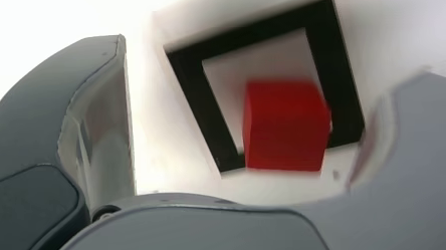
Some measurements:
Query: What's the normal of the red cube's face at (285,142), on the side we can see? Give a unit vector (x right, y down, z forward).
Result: (0.04, 0.55, -0.83)
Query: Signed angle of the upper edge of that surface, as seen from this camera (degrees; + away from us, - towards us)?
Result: -36
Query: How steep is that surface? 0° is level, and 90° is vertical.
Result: 2°
